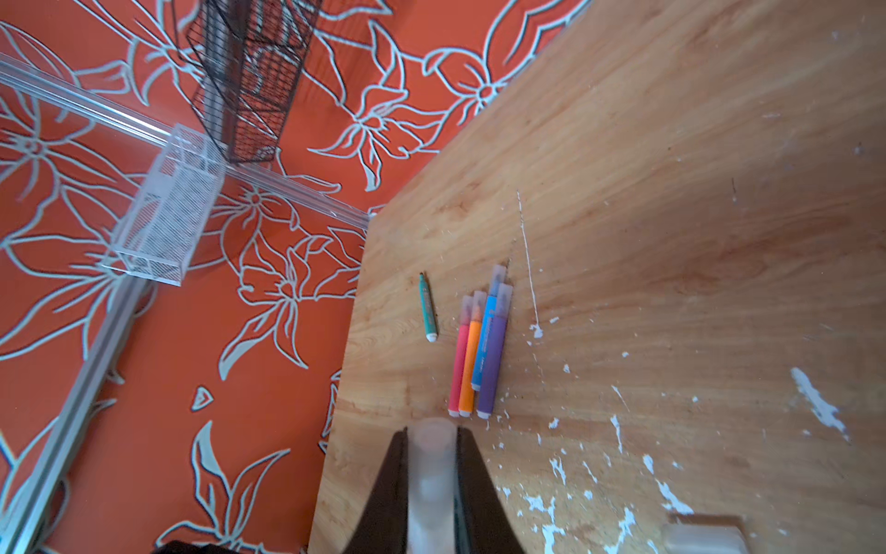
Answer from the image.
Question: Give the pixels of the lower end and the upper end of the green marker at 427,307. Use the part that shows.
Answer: 433,342 and 421,273

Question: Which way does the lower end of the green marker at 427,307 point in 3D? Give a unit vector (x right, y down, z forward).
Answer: x=0.17, y=0.73, z=-0.66

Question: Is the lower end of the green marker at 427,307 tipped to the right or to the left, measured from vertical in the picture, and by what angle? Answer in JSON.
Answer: {"direction": "right", "degrees": 9}

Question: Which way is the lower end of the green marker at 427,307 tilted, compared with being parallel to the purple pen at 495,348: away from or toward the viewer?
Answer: Toward.

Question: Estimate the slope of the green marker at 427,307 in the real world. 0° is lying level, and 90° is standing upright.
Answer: 0 deg.

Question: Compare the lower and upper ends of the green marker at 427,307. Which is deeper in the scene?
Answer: The upper end.

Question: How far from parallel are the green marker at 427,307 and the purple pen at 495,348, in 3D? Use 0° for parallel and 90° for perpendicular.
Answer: 38 deg.

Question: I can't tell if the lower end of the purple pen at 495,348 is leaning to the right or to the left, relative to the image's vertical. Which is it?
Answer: Left.

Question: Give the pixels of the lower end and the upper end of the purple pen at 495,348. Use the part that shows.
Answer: 483,418 and 505,284

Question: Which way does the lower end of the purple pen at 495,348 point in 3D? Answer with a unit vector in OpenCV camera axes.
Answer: x=-0.21, y=0.96, z=-0.19

